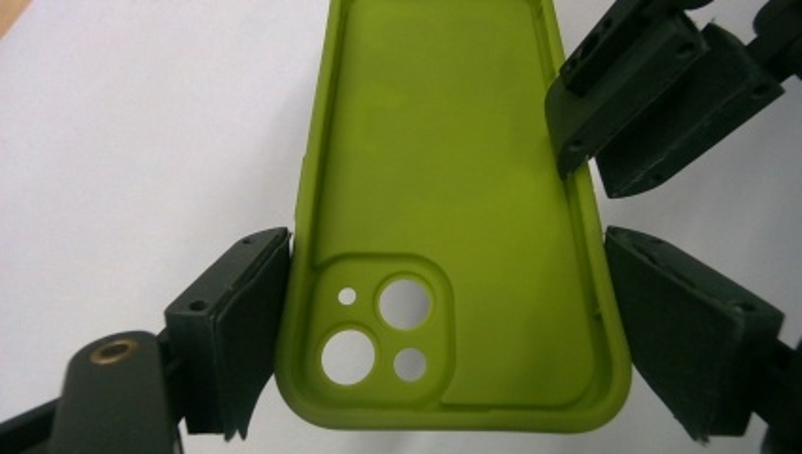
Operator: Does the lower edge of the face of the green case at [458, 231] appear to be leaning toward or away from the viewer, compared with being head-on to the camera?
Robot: toward
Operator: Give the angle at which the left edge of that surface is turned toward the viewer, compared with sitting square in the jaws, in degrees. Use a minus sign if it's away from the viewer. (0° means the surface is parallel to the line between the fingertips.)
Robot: -2
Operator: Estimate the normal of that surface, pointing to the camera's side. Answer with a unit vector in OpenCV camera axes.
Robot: x=-0.03, y=-0.44, z=-0.90
